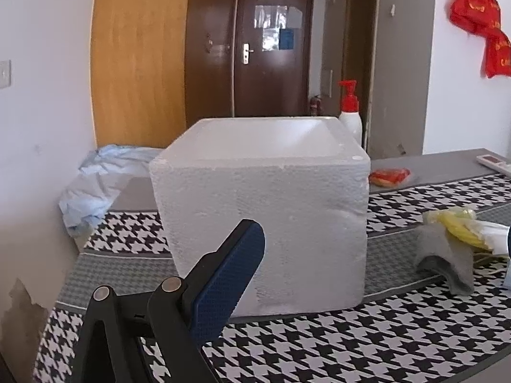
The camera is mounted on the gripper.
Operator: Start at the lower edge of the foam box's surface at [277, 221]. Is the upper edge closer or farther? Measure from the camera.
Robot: Closer.
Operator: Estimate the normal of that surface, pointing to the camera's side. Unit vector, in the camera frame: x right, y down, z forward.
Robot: x=-0.01, y=0.43, z=-0.90
